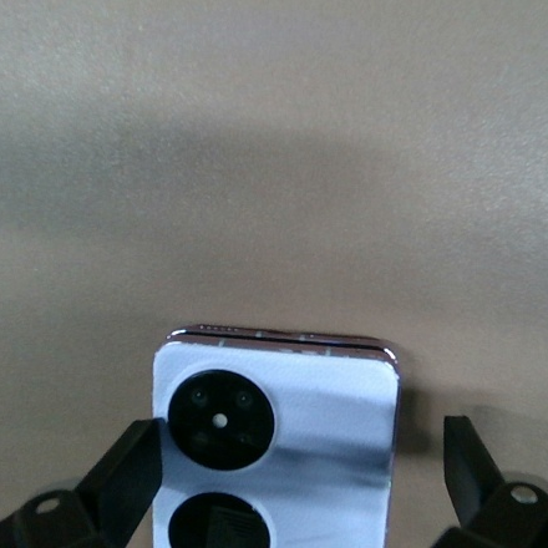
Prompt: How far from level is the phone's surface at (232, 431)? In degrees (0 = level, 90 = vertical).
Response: 3°.

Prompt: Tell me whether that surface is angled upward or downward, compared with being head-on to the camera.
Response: Down.

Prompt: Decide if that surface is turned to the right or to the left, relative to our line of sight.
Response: Left.

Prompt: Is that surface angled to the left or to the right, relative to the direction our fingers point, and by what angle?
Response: Left by 2°.

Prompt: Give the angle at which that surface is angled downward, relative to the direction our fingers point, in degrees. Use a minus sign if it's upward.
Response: 0

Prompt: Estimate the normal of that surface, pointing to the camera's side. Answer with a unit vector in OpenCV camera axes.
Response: x=-0.14, y=0.17, z=-0.98

